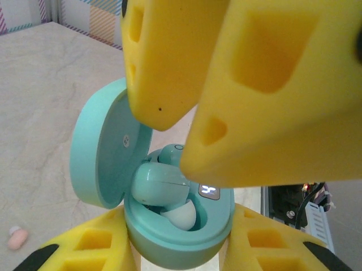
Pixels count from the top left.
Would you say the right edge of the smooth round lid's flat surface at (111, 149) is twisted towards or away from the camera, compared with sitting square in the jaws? Away from the camera.
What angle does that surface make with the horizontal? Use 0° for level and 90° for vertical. 73 deg.
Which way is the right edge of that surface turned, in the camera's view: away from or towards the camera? Away from the camera.
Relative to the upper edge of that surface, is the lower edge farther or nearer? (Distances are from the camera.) Farther.
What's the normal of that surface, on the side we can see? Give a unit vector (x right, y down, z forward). (0.99, 0.11, -0.11)
